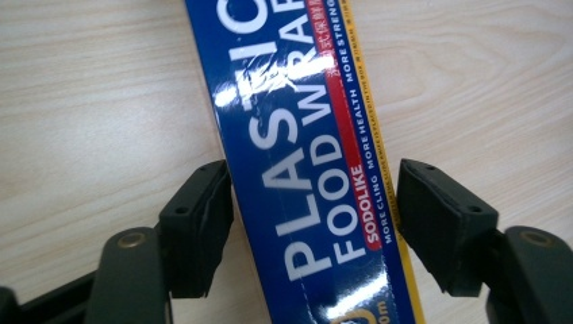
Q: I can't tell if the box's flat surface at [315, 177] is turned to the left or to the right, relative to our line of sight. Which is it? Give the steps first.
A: Normal (right, down, forward): (0.19, -0.01, -0.98)
Result: To the right.
